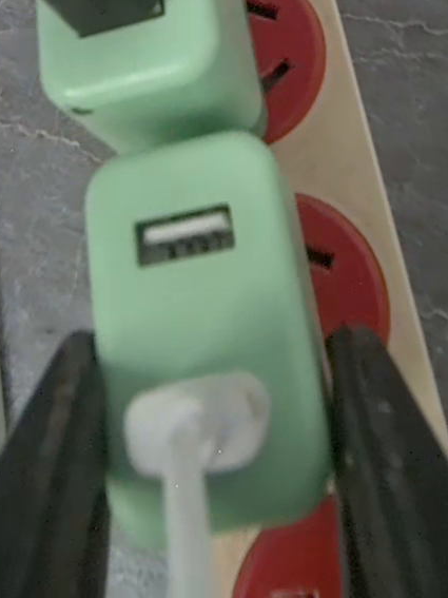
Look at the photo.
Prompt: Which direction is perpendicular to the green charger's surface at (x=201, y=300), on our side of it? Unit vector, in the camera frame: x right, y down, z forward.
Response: x=-0.14, y=-0.05, z=-0.99

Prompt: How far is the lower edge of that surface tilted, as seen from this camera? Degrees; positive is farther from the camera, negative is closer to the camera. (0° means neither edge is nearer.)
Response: -3

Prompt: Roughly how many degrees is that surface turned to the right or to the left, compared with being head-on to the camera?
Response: To the left by 10 degrees

